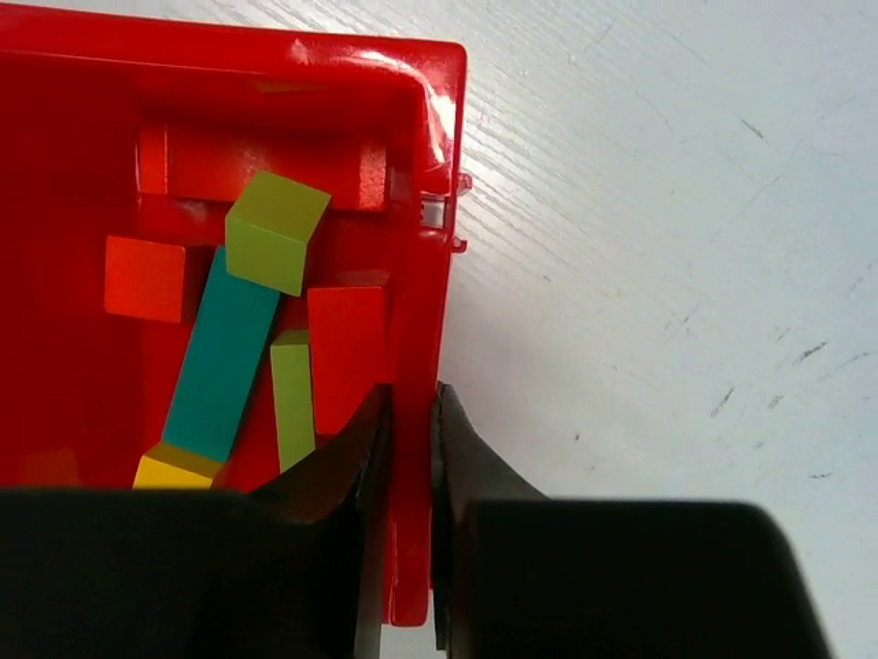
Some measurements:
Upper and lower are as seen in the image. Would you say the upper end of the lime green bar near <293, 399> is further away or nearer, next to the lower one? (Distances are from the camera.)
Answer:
nearer
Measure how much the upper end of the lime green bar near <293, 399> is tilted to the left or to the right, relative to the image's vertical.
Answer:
4 degrees left
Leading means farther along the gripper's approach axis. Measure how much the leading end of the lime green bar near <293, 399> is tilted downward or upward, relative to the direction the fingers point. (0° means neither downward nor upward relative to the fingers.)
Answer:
55 degrees up
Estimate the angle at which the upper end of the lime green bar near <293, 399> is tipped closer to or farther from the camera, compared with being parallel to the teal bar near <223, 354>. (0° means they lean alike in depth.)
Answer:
0 degrees
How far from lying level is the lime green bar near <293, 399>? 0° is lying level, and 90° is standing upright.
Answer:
4 degrees
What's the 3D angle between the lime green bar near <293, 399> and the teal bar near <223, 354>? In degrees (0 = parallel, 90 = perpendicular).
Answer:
21 degrees
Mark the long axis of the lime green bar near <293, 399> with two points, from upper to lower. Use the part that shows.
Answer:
<288, 330> and <298, 469>
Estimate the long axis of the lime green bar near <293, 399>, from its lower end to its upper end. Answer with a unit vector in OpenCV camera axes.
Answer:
(0.01, -0.96, -0.26)
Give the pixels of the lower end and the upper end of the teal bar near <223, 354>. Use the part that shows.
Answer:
<193, 456> and <252, 257>
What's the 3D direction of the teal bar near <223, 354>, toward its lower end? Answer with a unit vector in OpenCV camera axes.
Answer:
(-0.35, 0.92, 0.17)
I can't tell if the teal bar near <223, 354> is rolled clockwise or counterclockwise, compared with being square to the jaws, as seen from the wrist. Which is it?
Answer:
CW
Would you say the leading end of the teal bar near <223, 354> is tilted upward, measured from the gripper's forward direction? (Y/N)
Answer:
Y
